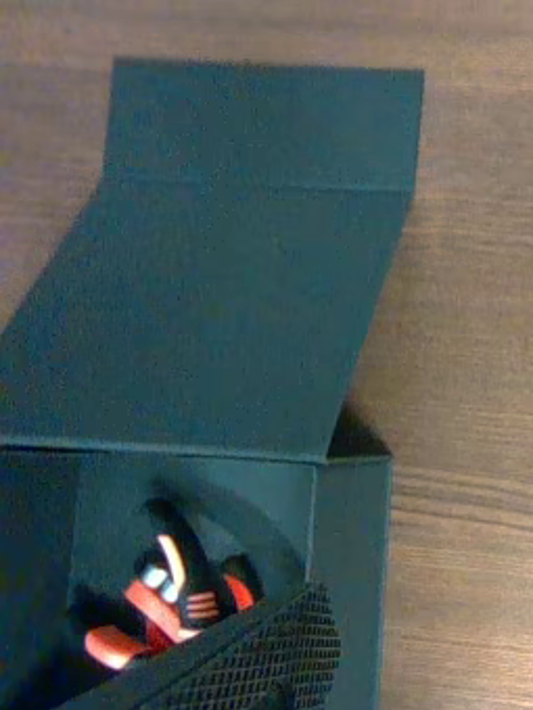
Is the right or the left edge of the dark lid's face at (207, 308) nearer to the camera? Right.
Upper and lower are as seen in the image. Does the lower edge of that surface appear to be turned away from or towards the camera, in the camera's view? Towards.
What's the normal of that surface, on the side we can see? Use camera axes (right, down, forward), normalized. (-0.44, -0.53, -0.73)
